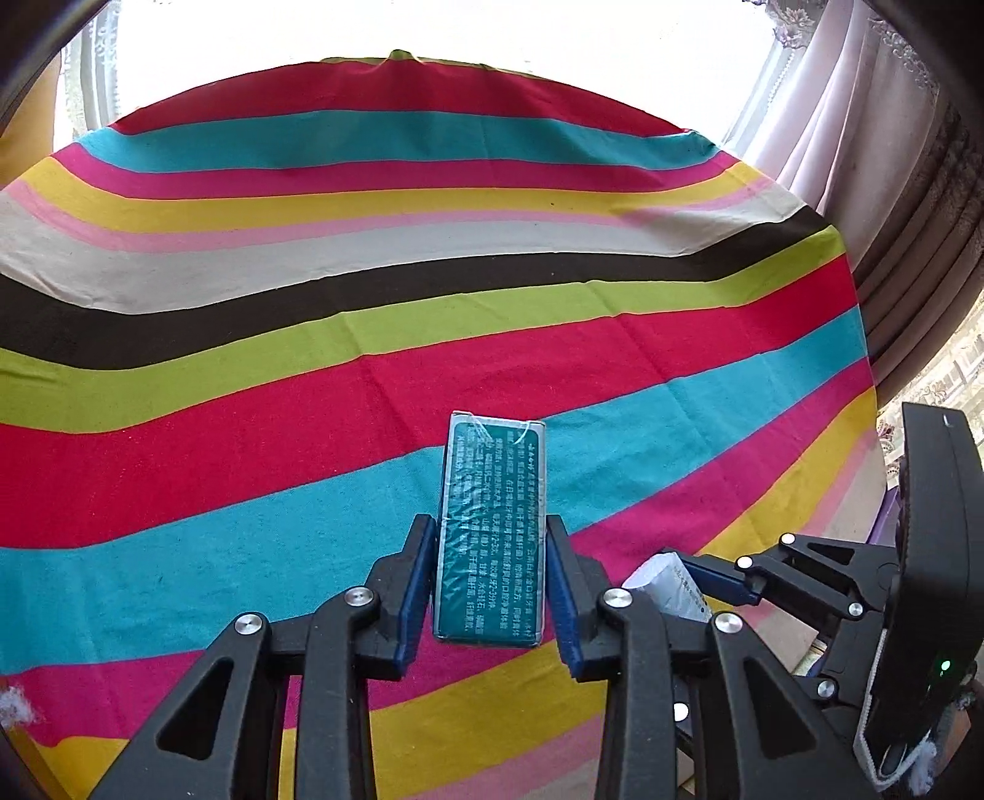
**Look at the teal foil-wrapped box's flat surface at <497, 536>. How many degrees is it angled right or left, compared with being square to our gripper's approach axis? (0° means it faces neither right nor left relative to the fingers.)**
10 deg right

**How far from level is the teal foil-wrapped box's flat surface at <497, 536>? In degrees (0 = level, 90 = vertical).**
5 deg

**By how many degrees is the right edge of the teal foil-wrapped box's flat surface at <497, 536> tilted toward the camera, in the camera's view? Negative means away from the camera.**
-10

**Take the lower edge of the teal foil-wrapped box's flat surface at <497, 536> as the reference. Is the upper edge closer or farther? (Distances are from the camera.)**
farther

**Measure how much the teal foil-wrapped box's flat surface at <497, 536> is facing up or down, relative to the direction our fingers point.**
42 deg up

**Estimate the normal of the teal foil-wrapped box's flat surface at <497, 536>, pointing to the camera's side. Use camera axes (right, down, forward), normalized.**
(0.16, -0.51, -0.85)

